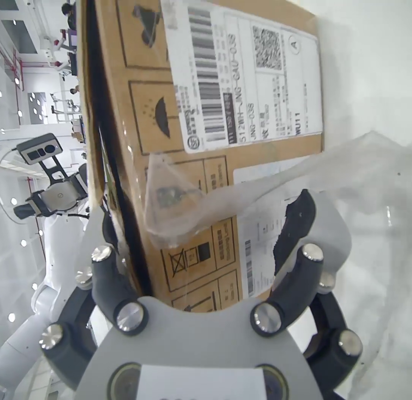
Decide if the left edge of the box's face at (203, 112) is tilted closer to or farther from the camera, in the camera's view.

closer

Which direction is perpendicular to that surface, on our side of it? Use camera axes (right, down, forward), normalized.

(0.46, 0.16, -0.87)

